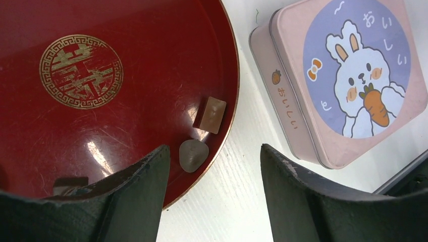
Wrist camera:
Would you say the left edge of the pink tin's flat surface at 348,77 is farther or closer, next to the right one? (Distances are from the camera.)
closer

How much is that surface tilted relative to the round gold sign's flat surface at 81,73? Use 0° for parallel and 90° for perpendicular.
2 degrees

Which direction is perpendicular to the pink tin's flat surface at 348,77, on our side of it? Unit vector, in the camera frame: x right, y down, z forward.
(0.27, 0.04, -0.96)

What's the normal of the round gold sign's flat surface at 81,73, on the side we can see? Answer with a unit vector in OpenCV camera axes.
(0.30, 0.02, -0.95)

